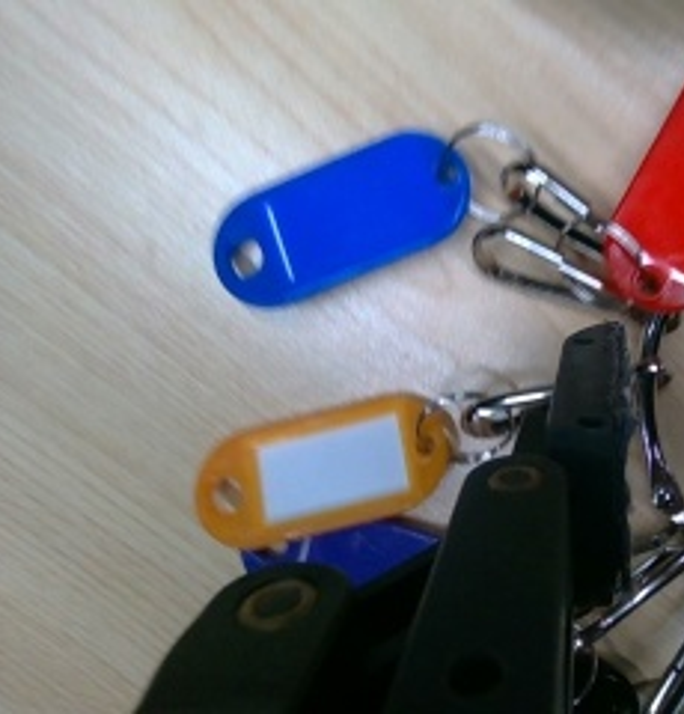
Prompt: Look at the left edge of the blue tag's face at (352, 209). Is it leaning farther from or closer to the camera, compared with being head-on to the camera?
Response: farther

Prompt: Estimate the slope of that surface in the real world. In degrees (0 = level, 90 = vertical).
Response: 5°

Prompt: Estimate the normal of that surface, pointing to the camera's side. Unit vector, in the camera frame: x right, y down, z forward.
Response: [-0.34, 0.08, -0.94]

